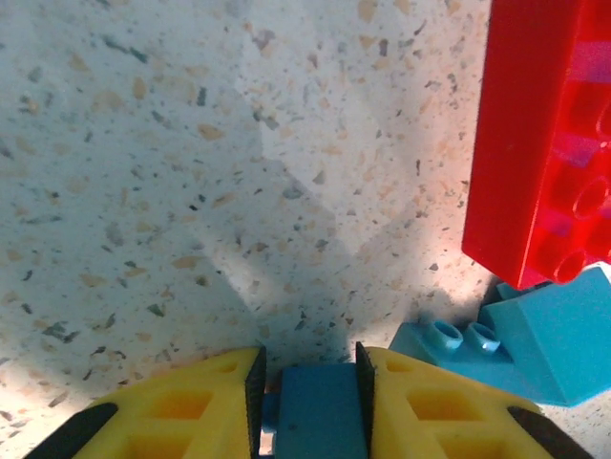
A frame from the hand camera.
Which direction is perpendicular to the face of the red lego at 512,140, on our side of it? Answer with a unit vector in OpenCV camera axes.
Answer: (-0.92, 0.26, -0.29)
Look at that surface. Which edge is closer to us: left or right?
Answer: The right edge.
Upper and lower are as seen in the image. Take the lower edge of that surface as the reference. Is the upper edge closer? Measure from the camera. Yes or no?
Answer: Yes.
